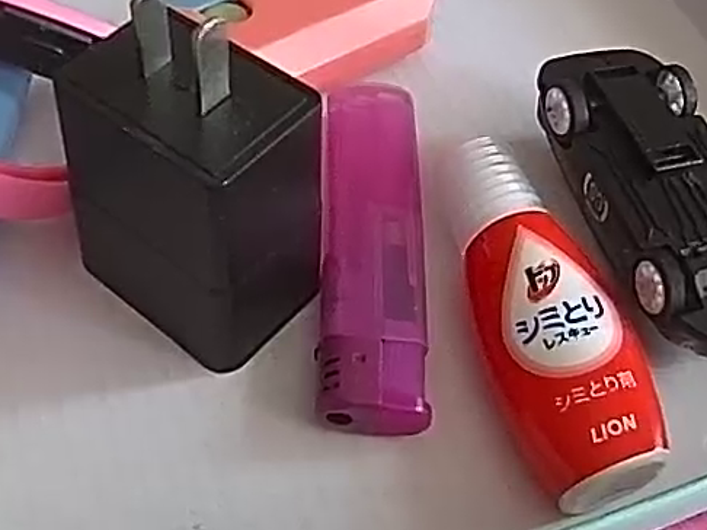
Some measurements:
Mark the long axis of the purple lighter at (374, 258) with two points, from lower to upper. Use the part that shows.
(372, 434) and (371, 82)
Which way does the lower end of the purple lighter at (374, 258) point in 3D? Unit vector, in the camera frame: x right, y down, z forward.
[-0.01, 0.81, -0.59]
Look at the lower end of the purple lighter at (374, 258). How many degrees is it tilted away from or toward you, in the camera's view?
toward by 38°
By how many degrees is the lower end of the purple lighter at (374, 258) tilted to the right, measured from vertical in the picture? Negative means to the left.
0
